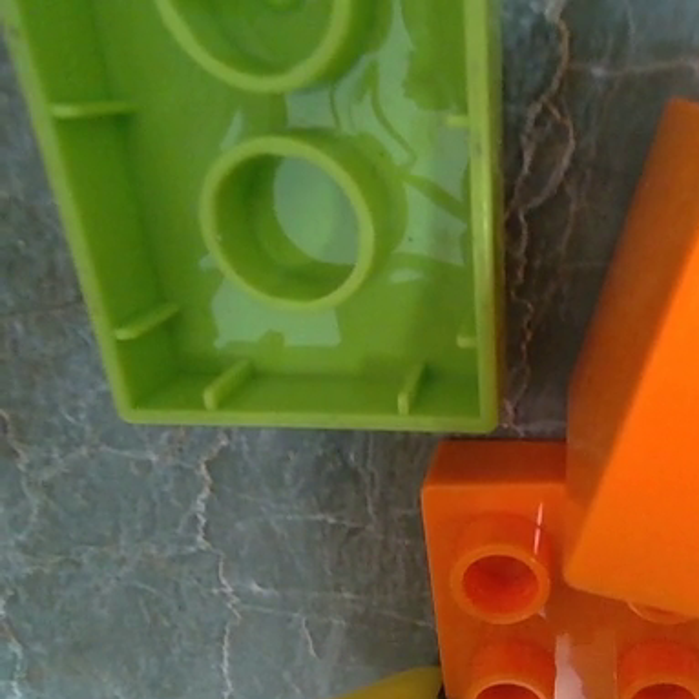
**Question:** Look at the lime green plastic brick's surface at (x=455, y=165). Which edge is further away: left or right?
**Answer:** The left edge

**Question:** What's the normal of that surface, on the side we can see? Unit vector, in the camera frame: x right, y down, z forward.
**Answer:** [-0.35, 0.27, -0.90]

